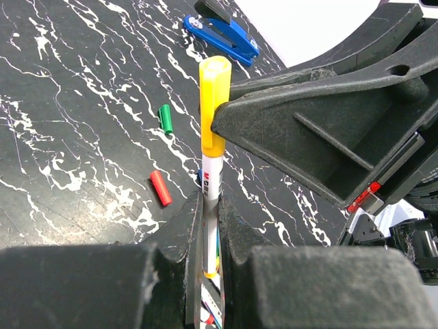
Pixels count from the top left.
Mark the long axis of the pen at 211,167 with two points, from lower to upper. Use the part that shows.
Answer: 210,277 and 212,56
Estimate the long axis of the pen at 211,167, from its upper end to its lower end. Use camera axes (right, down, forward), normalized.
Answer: x=-0.03, y=0.80, z=0.60
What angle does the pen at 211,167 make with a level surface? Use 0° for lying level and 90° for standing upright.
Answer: 52 degrees
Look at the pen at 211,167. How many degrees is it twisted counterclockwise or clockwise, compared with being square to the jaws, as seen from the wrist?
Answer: clockwise by 1 degree
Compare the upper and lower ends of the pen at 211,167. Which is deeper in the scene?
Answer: the lower end
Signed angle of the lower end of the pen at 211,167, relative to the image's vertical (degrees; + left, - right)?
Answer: 1
